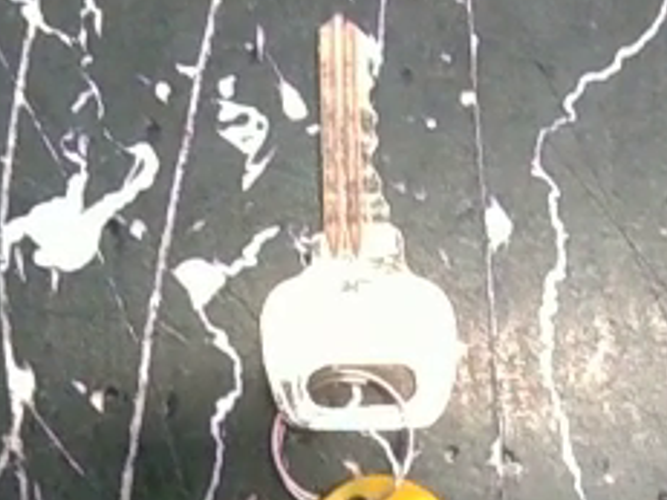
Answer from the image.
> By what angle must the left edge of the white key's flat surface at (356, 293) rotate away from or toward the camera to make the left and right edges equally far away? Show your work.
Normal (right, down, forward): (0.05, -0.17, -0.98)
Result: Turn it away from the camera by 4 deg
